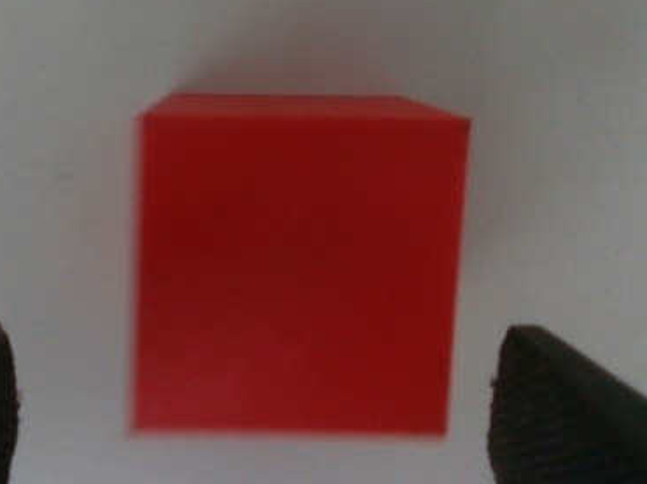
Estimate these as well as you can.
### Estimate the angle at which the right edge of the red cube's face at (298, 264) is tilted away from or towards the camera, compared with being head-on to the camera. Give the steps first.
Normal (right, down, forward): [0.11, 0.17, -0.98]
Result: Away from the camera by 5°

